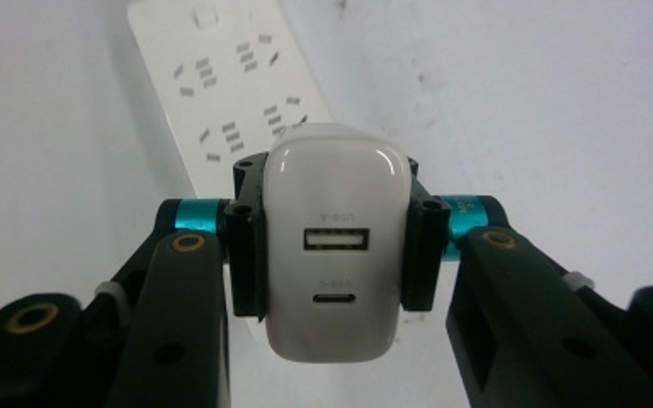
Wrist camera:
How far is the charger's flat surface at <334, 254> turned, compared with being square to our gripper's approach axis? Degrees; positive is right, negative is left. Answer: 0
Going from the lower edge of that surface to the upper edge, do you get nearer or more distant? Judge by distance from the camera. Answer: Nearer.
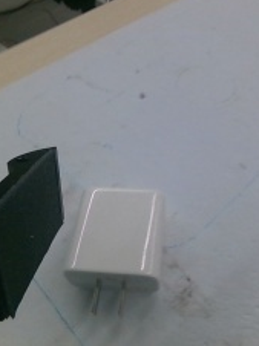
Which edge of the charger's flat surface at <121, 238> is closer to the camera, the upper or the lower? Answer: Lower.
